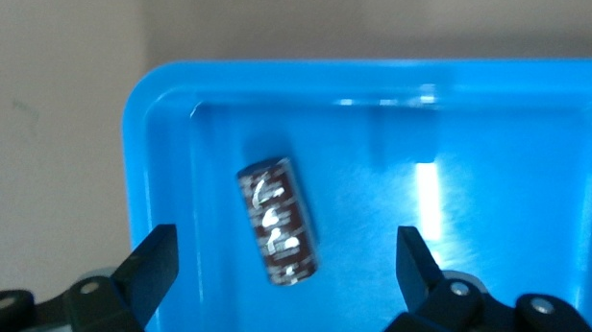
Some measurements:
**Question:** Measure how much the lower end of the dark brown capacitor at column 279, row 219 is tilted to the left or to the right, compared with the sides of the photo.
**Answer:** right by 19°

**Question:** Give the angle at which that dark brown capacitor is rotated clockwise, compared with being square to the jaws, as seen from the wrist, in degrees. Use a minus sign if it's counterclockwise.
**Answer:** -16

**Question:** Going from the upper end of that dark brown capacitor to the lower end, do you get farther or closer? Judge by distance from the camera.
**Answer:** farther

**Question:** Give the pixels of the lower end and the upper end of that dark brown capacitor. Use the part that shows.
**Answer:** column 300, row 281 and column 259, row 161

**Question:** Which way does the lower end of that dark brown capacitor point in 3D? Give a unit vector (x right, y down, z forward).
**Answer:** (0.30, 0.92, 0.24)

